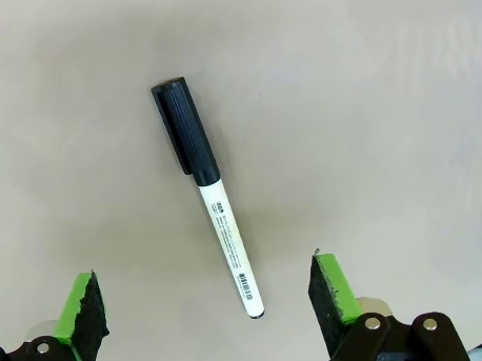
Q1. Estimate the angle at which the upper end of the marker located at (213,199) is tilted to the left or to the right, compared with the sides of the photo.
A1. 22° left

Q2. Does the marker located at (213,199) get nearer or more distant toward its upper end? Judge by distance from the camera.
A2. nearer

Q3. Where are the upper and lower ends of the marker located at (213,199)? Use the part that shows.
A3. (165,82) and (260,316)

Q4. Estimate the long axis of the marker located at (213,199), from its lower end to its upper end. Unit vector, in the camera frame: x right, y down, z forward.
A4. (-0.32, -0.86, -0.40)

